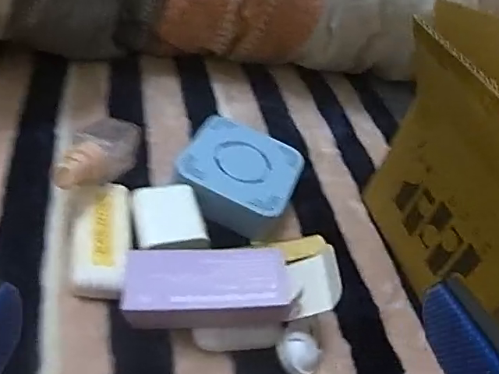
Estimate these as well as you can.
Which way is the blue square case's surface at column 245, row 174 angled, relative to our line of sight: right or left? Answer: right
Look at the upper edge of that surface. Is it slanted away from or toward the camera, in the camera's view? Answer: away from the camera
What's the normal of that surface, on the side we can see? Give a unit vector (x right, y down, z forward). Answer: (0.28, -0.66, -0.70)
